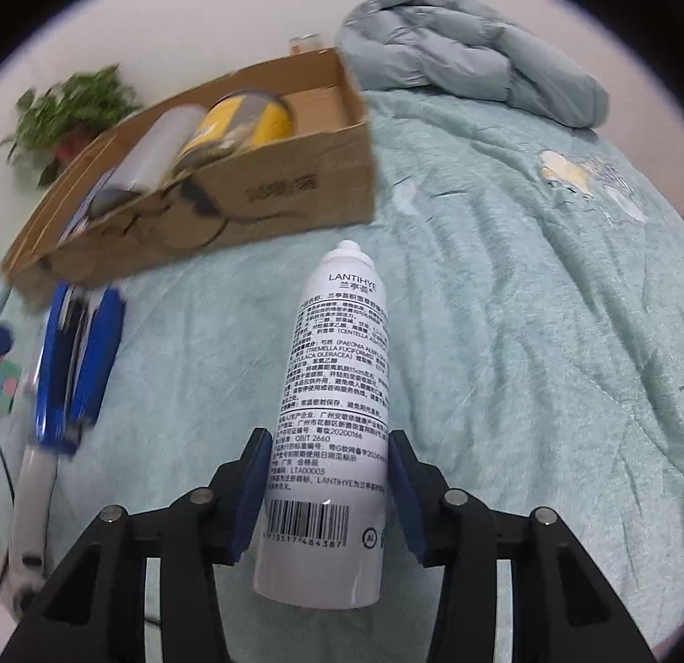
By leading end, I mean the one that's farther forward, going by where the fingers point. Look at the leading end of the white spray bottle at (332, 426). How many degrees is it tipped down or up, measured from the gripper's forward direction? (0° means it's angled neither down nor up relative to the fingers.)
44° up
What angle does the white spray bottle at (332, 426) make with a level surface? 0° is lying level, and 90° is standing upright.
4°
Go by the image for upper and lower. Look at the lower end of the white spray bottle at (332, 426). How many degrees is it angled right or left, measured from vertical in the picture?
6° left
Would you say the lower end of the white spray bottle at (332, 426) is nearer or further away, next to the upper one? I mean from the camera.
Nearer
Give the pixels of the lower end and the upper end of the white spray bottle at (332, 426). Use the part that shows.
(312, 608) and (349, 240)
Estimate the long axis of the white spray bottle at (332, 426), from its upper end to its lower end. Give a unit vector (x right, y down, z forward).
(-0.08, 0.81, -0.58)
